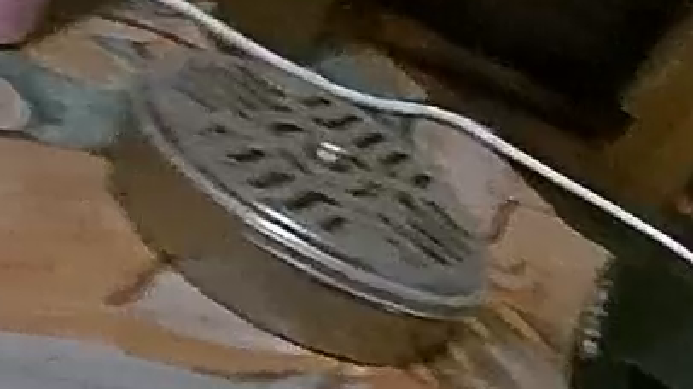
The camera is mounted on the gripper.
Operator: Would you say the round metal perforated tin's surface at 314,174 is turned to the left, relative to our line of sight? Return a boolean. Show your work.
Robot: Normal (right, down, forward): x=0.51, y=-0.77, z=-0.40
Result: false
